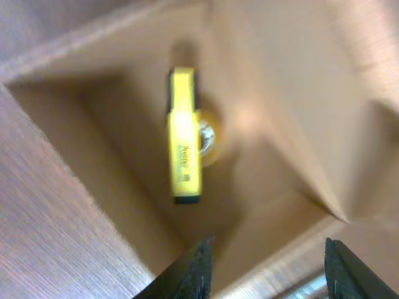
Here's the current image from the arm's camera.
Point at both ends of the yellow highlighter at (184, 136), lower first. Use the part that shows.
(187, 204) and (182, 67)

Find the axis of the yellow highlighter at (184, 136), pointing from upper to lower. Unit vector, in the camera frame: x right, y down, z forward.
x=0.03, y=0.99, z=0.16

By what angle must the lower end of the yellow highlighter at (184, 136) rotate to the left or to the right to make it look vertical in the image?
turn it 2° to the left

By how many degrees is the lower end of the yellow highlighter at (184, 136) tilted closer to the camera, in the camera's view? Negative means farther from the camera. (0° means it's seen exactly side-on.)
-7

